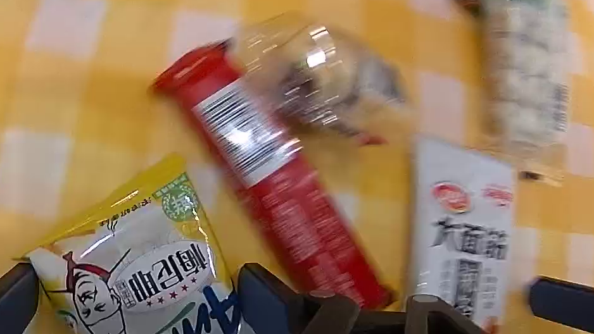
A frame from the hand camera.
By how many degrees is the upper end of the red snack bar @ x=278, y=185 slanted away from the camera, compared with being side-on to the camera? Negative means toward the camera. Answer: -3
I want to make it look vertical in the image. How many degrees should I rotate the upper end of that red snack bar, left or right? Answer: Turn it 34° right.
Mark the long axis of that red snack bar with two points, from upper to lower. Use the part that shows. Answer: x=184, y=55 and x=364, y=319
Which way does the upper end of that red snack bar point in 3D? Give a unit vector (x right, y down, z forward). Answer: (-0.58, -0.82, -0.04)
